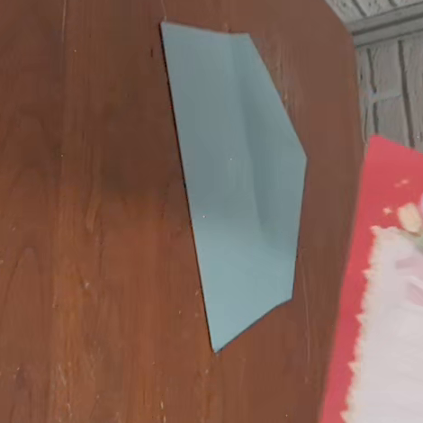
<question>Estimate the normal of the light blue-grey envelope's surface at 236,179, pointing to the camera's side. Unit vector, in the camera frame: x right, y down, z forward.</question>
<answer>x=0.86, y=-0.10, z=-0.50</answer>
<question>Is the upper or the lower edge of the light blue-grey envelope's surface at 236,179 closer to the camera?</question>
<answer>Lower</answer>
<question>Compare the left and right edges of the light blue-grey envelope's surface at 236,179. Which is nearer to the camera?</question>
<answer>Left</answer>
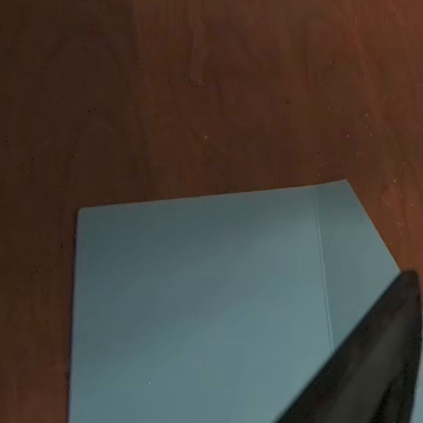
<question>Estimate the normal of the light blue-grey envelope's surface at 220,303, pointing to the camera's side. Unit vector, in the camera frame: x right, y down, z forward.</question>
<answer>x=0.53, y=-0.21, z=-0.82</answer>
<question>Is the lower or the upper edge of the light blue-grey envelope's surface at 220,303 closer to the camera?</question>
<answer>Lower</answer>
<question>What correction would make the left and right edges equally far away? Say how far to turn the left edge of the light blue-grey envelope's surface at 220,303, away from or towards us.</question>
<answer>Turn it 33 degrees away from us</answer>
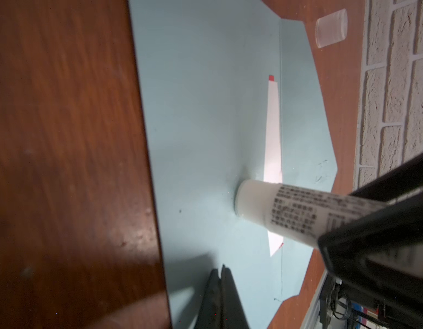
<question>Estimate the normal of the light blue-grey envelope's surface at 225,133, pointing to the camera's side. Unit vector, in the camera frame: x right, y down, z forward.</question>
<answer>x=0.71, y=0.06, z=-0.70</answer>
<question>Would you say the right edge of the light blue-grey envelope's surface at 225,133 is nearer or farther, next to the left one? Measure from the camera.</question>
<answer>Farther</answer>
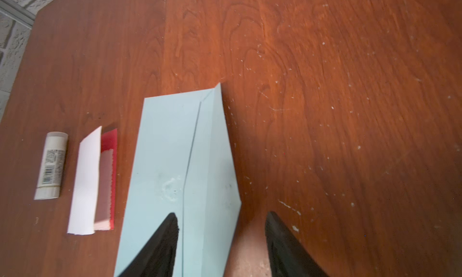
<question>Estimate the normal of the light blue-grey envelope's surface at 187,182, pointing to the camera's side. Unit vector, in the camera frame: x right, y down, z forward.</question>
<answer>x=-0.31, y=-0.20, z=-0.93</answer>
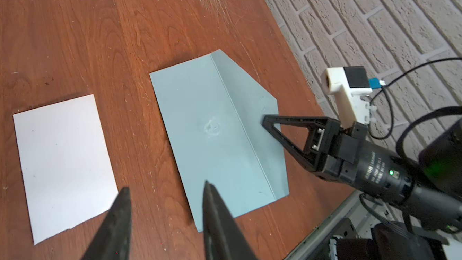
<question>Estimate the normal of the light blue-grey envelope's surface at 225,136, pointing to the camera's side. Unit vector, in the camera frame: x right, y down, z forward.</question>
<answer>x=0.11, y=-0.12, z=-0.99</answer>
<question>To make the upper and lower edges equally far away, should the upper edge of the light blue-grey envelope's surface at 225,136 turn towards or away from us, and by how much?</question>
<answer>Turn it 5 degrees towards us</answer>
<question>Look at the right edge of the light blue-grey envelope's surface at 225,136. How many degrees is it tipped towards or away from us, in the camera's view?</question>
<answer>5 degrees away</answer>
